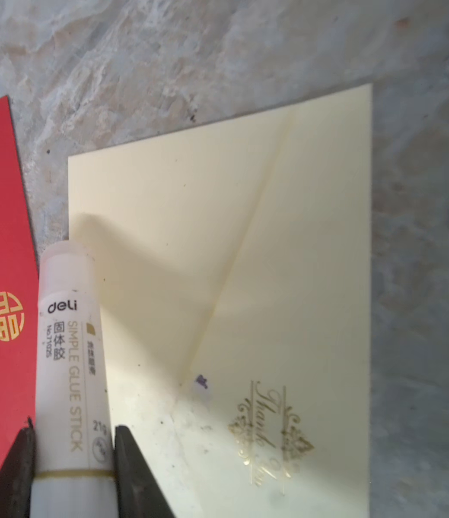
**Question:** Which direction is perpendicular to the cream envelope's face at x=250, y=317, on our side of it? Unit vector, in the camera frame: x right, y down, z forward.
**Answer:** (0.04, -0.05, -1.00)

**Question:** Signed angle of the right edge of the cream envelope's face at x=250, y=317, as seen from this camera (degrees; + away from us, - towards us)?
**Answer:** 6

